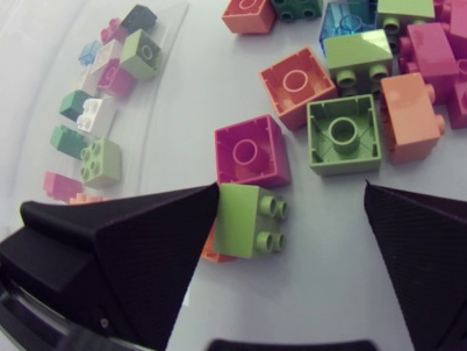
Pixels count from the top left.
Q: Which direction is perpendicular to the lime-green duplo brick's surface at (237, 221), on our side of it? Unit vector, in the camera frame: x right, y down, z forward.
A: x=-0.47, y=-0.21, z=-0.86
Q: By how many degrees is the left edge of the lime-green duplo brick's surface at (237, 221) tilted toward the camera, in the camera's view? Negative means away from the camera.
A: -27
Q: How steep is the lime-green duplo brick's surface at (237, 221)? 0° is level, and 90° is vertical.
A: 0°.
